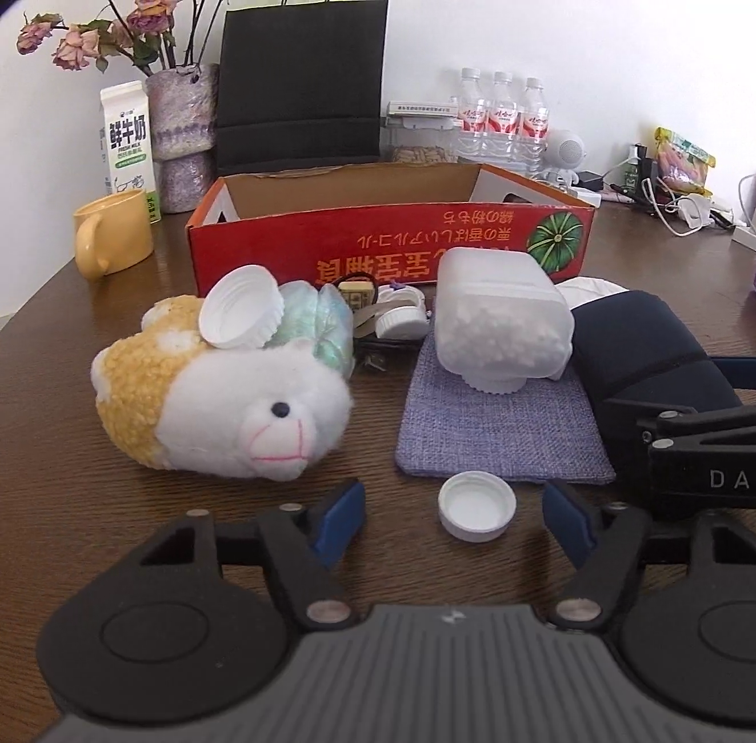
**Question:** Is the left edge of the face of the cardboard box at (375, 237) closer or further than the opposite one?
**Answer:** Closer.

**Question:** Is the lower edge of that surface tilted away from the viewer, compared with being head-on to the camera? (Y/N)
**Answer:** Y

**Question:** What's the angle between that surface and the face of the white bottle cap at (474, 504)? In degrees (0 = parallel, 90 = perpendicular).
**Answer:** 85°.

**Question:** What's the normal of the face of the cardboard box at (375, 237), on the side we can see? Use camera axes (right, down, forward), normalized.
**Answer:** [0.26, 0.60, -0.76]

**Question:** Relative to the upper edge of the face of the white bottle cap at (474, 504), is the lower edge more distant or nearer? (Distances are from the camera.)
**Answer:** Nearer.

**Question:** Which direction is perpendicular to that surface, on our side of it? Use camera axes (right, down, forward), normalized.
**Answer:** [-0.04, -0.72, -0.69]

